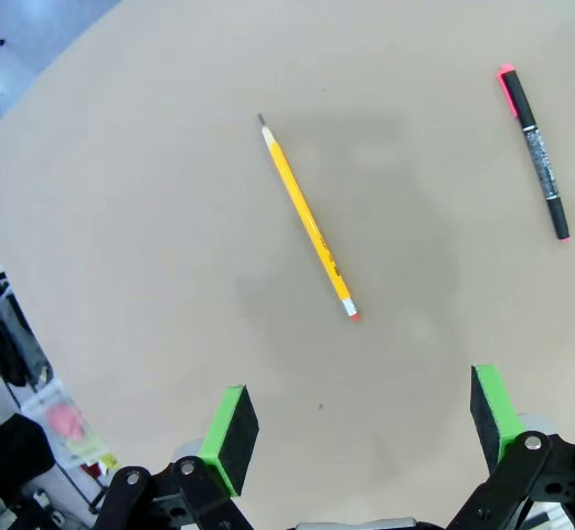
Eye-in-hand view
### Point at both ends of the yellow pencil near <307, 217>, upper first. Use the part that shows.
<258, 114> and <357, 320>

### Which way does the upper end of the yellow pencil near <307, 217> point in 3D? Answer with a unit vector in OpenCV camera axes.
x=-0.44, y=-0.89, z=-0.08

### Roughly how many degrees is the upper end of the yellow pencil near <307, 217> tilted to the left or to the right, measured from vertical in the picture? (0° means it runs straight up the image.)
26° to the left

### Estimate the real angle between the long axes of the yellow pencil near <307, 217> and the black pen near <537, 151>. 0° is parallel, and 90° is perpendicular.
3°

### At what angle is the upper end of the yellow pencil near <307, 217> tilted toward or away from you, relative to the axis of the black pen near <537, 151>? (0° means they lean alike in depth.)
1° away from me

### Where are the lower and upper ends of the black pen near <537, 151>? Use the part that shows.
<565, 240> and <503, 65>

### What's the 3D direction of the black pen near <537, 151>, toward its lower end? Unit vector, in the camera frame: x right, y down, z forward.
x=0.41, y=0.91, z=0.11

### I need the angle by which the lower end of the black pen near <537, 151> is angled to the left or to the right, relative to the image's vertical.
19° to the right

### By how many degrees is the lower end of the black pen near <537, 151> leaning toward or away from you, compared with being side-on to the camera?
4° away from me

